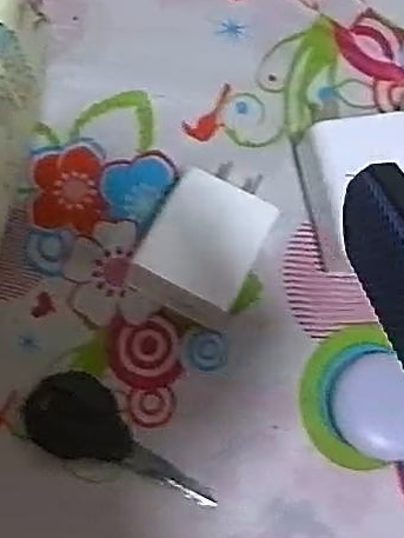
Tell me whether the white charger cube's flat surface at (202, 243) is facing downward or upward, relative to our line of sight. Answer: upward
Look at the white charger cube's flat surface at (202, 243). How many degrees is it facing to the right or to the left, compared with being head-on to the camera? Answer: 9° to the right
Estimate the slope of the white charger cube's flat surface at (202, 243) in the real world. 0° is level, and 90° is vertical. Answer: 0°
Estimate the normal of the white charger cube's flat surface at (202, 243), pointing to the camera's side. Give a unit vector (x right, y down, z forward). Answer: [0.15, -0.32, -0.93]
